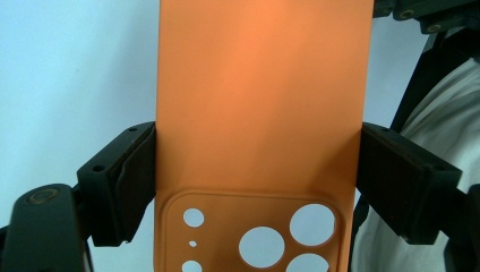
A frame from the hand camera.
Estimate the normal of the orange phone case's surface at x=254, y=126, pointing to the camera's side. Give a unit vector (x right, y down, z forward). [0.03, 0.07, -1.00]
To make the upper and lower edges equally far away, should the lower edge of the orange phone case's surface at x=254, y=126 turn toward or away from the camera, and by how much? Turn it 2° toward the camera.
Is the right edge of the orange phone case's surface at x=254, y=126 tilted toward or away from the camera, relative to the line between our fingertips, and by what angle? 2° away from the camera.
